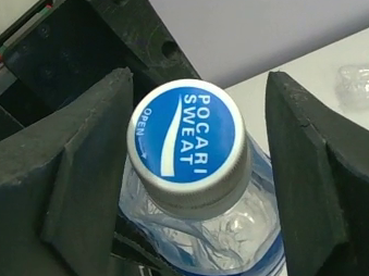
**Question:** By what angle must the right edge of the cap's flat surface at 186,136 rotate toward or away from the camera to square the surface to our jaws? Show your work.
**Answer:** Normal (right, down, forward): [-0.13, -0.26, -0.96]
Line between the fingertips: [1.00, 0.01, -0.04]
Result: turn it away from the camera by 5 degrees

